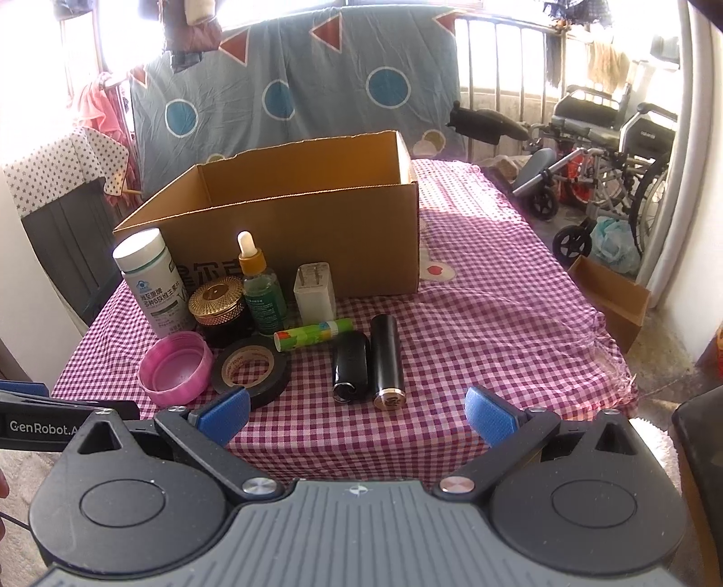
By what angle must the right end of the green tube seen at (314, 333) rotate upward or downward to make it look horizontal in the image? turn it 15° downward
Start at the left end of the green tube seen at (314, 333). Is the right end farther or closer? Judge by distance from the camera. farther
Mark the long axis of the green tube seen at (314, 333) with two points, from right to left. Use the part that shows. (353, 323) and (274, 344)
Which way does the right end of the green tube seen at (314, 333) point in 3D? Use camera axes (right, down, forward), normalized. (0.86, -0.20, 0.48)
